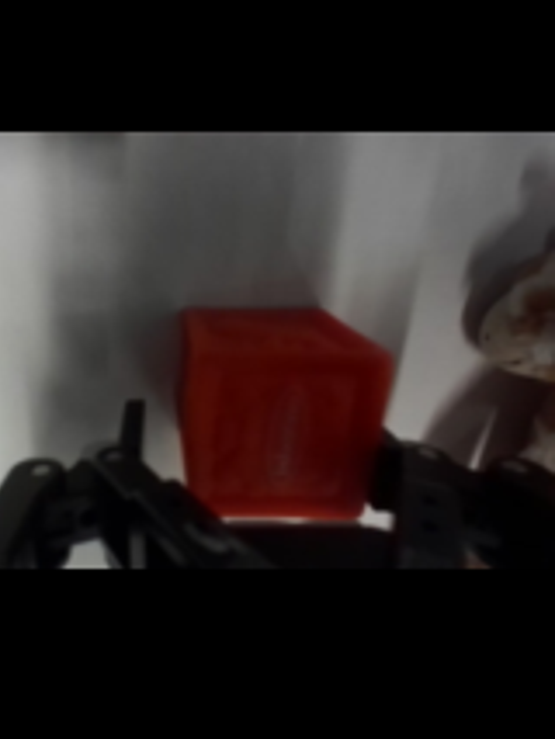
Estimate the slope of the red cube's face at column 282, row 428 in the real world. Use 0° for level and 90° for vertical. 7°
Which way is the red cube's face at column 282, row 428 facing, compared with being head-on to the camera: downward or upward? downward
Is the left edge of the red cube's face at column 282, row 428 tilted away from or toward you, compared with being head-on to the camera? toward me
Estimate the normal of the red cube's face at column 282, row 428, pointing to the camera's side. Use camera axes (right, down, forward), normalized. (0.24, 0.24, -0.94)
